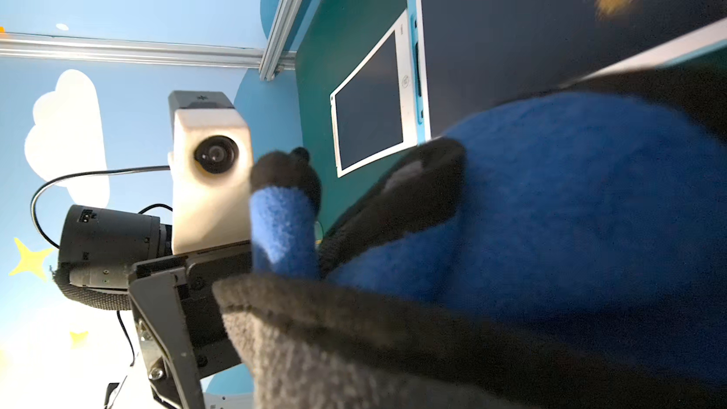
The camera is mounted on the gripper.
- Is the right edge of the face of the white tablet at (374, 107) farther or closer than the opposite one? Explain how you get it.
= Normal (right, down, forward): x=-0.88, y=0.07, z=-0.48
Result: closer
